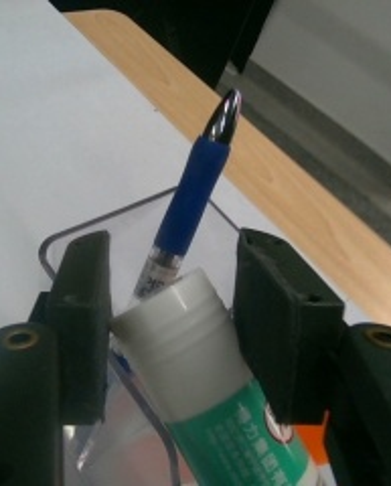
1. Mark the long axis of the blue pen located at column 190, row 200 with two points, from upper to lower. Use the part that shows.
column 237, row 90 and column 146, row 302
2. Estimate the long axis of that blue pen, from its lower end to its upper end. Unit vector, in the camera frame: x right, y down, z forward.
(0.39, -0.88, -0.27)
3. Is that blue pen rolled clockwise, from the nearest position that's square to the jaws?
Yes.
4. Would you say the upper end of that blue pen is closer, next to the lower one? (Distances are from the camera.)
Yes.
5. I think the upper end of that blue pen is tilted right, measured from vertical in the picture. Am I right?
Yes.
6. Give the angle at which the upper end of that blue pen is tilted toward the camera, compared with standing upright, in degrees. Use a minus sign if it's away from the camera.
-31
